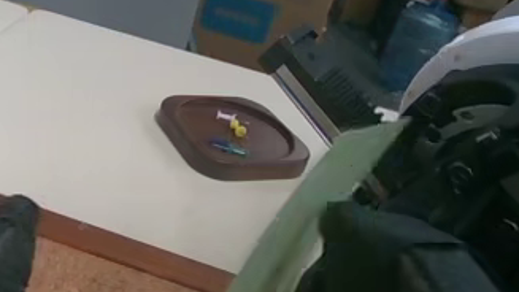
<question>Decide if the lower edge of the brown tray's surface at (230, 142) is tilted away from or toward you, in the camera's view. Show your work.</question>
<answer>Normal (right, down, forward): (0.34, -0.84, -0.43)
Result: toward</answer>
